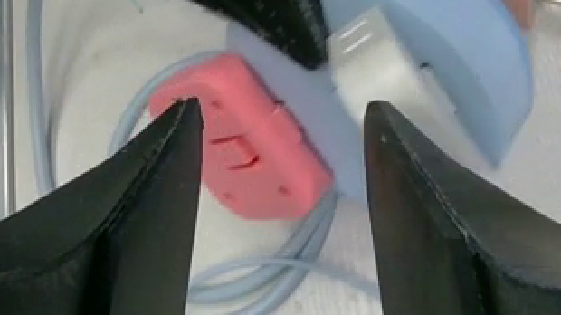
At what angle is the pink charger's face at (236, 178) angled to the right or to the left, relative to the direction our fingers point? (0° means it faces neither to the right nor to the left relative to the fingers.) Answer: to the left by 29°
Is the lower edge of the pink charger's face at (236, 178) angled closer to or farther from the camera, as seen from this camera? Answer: farther from the camera
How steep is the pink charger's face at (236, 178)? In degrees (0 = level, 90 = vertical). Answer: 54°
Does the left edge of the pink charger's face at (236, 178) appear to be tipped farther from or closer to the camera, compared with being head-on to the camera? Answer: farther from the camera
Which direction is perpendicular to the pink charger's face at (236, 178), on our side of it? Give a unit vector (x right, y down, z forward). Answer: [-0.49, 0.66, -0.57]
